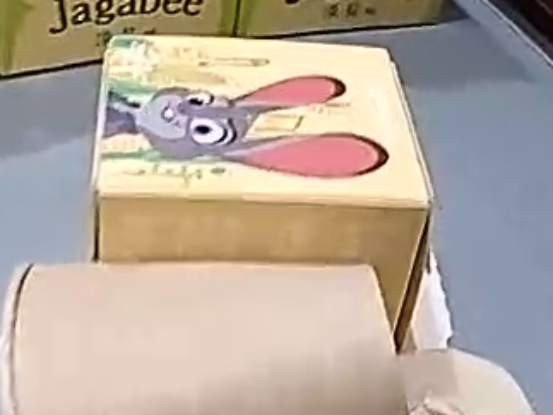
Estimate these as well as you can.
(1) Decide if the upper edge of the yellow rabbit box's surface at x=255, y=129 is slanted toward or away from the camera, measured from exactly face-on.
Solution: Away.
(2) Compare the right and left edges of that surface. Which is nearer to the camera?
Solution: Left.
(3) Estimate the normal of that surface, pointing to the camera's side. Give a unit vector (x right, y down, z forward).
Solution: [0.12, -0.76, -0.64]
